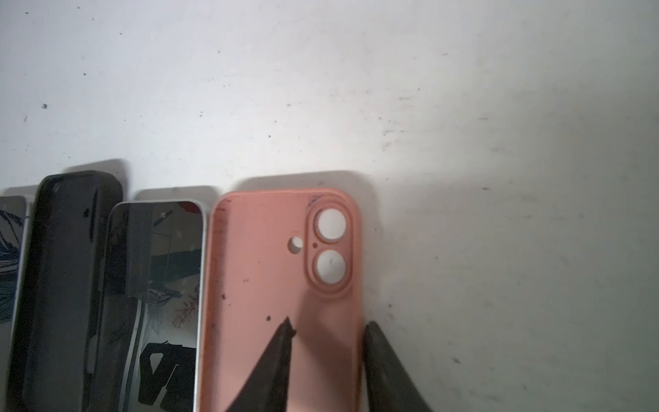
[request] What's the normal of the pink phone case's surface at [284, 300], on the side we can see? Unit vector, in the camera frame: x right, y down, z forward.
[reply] x=-0.24, y=-0.10, z=-0.96
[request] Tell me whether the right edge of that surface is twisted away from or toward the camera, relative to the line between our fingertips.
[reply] Toward.
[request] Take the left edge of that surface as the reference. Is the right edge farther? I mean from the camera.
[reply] No.
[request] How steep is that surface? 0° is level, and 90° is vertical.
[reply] 1 deg.
